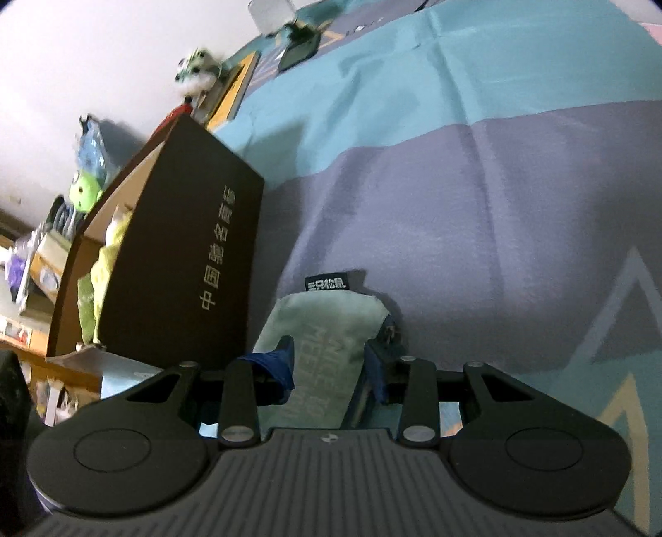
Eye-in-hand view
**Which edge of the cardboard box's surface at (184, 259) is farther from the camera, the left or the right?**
Right.

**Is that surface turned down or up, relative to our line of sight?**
Up.

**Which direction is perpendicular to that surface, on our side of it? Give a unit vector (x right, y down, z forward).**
x=0.85, y=-0.23, z=-0.48

